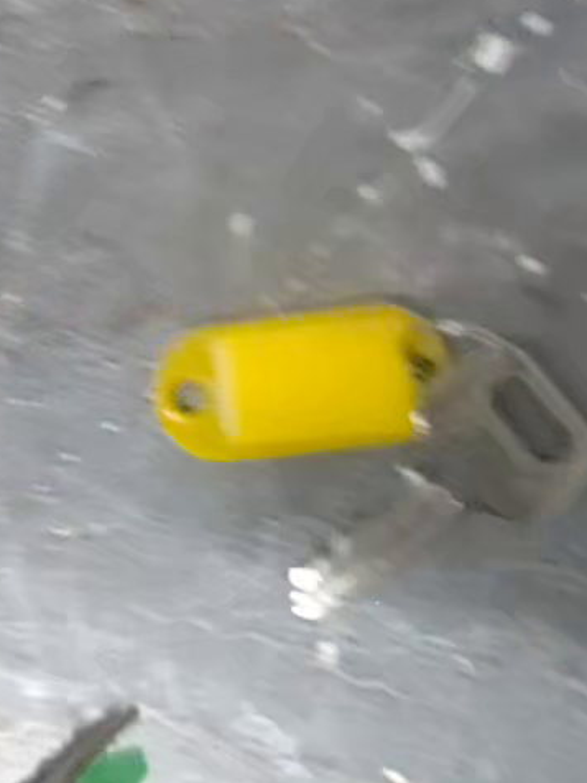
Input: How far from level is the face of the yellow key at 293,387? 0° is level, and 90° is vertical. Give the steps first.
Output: Normal (right, down, forward): x=-0.16, y=0.03, z=-0.99
Up: x=-0.14, y=0.00, z=-0.99
Result: 2°
